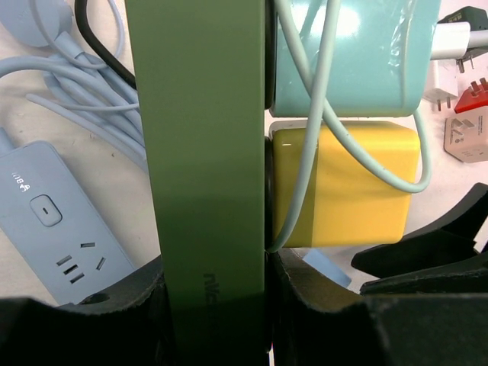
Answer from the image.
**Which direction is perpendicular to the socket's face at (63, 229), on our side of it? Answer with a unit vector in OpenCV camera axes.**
(0.48, -0.13, -0.87)

